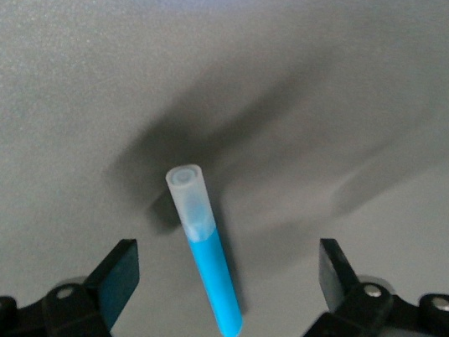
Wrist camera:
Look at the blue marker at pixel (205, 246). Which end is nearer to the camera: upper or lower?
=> Upper
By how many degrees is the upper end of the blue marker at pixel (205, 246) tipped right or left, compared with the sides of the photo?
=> 18 degrees left
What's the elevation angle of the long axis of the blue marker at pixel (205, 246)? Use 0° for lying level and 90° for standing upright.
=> 1 degree
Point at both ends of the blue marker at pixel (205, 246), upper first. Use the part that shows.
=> (180, 166) and (234, 336)
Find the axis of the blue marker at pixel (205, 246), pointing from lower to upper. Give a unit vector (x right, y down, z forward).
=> (-0.17, -0.77, -0.61)
